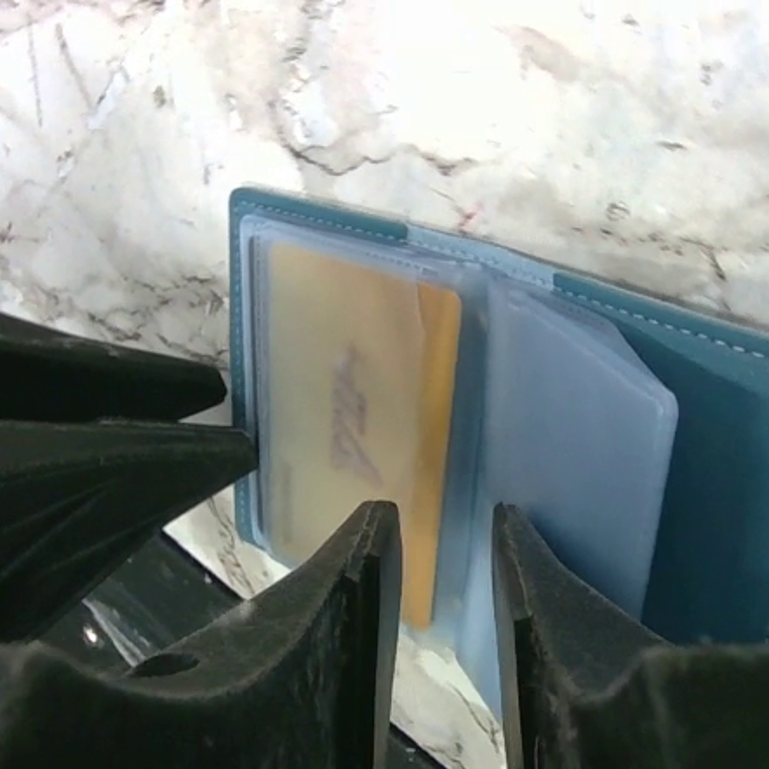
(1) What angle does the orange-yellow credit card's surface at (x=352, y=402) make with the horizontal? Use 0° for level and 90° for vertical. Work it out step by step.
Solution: Normal (right, down, forward): x=-0.68, y=0.24, z=-0.70
Up: x=-0.66, y=0.26, z=-0.70
Result: 2°.
